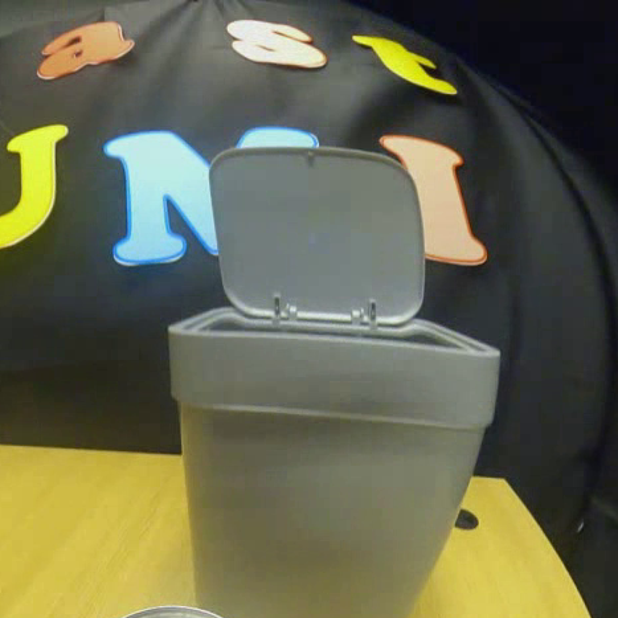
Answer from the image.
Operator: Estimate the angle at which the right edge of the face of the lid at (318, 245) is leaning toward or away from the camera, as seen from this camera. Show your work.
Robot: Normal (right, down, forward): [0.09, 0.15, -0.98]
Result: 7 degrees away
